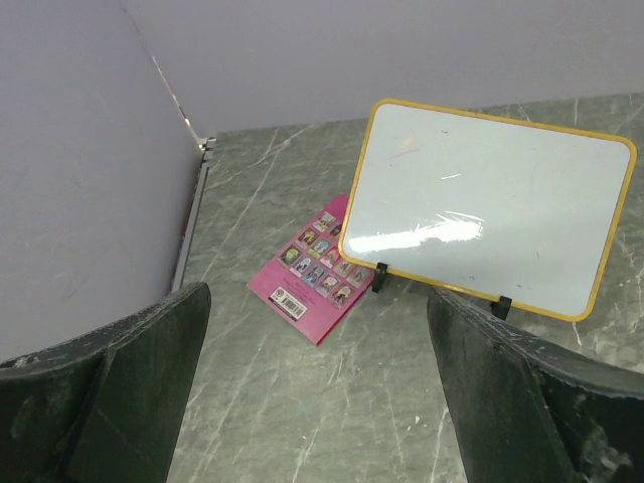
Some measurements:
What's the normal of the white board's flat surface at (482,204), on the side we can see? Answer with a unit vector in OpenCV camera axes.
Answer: [-0.25, -0.01, -0.97]
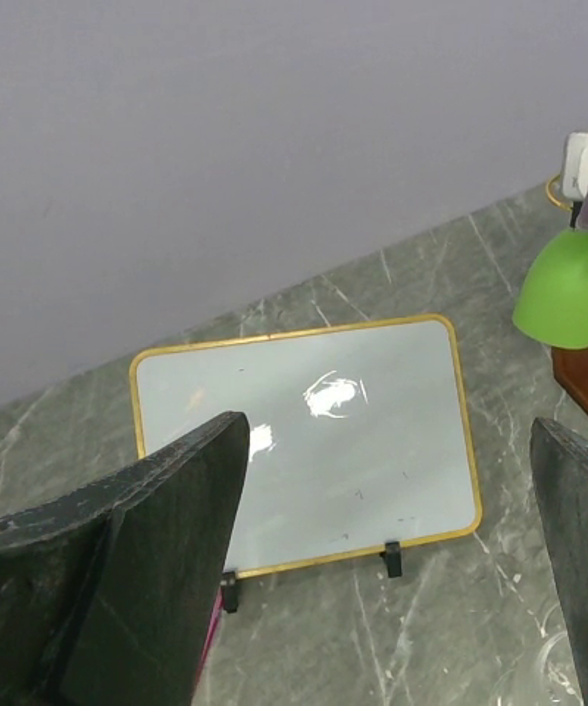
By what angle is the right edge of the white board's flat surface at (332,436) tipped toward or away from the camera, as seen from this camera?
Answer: away from the camera by 4 degrees
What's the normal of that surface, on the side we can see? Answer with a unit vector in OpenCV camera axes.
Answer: [0.00, -0.10, -0.99]
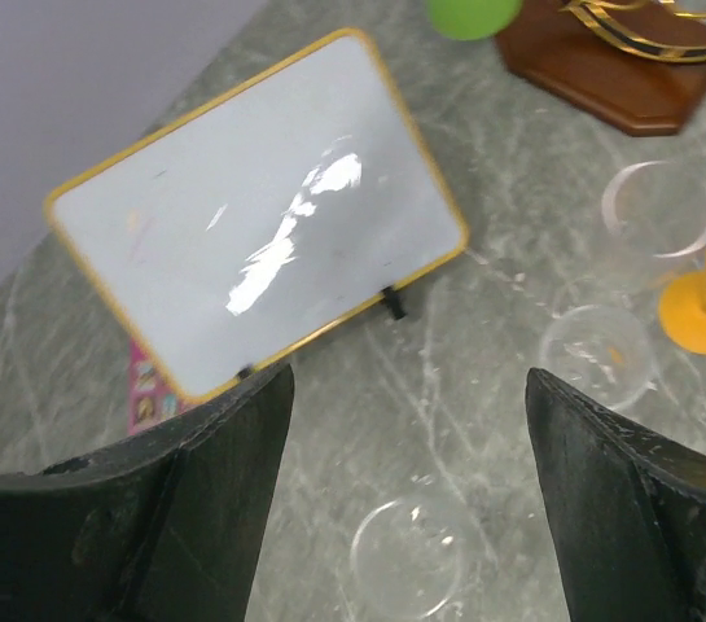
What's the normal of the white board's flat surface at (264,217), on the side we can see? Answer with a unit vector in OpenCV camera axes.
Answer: [0.05, 0.20, -0.98]
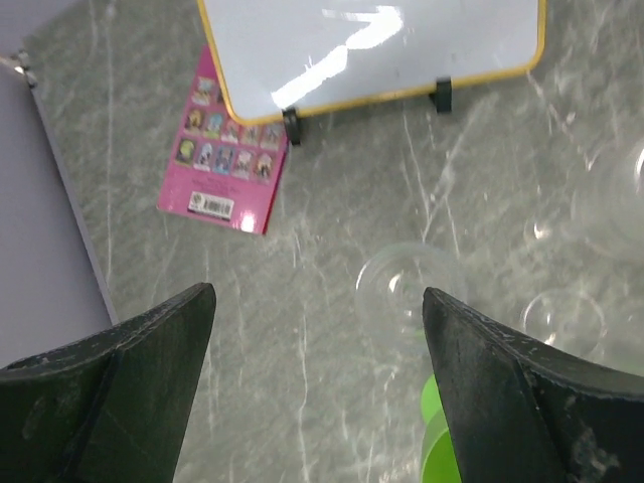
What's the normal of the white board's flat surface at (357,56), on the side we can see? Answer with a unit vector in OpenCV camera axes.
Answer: [-0.08, 0.41, -0.91]
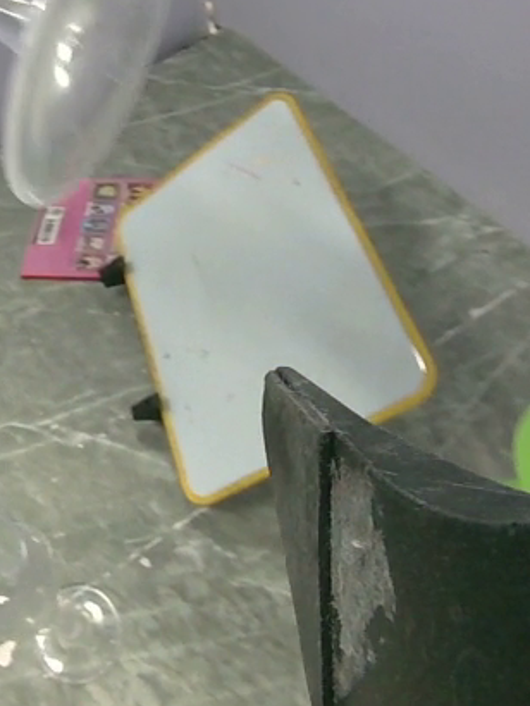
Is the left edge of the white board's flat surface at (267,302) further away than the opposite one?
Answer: yes
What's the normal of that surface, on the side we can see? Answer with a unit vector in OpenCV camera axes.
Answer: [-0.51, -0.23, -0.83]
